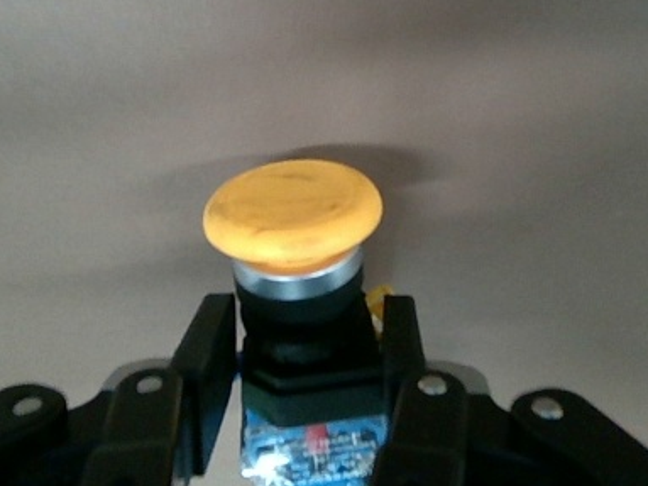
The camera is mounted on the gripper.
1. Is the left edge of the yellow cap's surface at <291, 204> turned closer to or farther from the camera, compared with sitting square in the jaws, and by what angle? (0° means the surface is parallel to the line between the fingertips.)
farther from the camera by 2°
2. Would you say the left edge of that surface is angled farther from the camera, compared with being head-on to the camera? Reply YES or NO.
YES
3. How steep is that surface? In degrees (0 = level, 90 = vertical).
83°
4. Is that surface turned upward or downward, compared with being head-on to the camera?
upward
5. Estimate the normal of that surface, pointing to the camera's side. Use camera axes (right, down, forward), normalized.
x=-0.08, y=-0.78, z=-0.62
